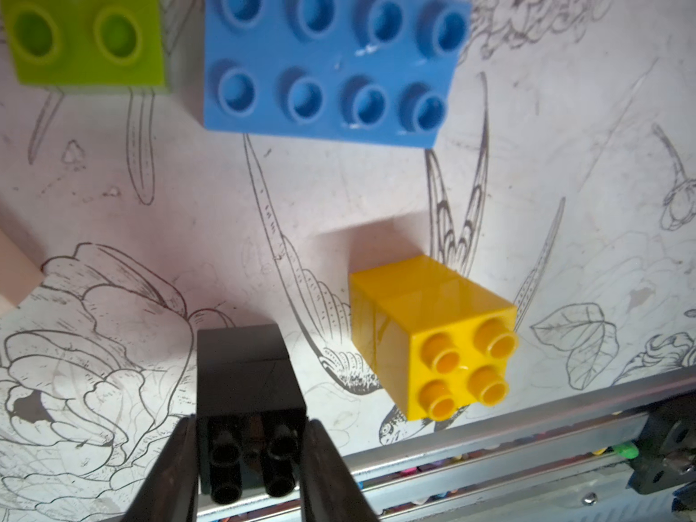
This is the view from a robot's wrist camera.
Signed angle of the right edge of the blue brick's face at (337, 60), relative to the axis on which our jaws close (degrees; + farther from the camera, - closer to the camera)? 7
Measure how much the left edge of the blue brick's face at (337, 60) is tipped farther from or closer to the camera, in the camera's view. 20° closer
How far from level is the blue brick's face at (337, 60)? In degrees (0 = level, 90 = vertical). 4°
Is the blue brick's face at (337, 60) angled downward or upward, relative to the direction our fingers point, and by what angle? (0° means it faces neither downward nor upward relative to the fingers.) 1° down
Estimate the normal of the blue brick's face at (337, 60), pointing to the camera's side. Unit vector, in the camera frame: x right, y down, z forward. [0.38, 0.45, -0.81]
